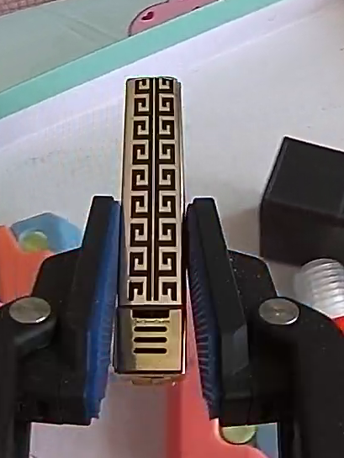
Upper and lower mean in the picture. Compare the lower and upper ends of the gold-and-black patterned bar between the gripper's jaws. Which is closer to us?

the lower end

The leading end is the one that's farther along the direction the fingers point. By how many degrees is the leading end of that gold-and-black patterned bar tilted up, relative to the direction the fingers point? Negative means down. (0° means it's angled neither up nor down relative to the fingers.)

33

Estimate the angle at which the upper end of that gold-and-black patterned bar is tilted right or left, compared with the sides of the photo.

right by 1 degree

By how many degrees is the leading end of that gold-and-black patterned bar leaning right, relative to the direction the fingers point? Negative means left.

1

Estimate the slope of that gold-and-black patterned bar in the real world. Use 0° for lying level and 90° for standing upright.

5 degrees

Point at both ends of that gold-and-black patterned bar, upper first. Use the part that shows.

[155, 76] and [150, 378]

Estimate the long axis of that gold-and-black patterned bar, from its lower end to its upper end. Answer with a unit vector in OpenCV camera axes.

x=-0.01, y=-0.91, z=0.42

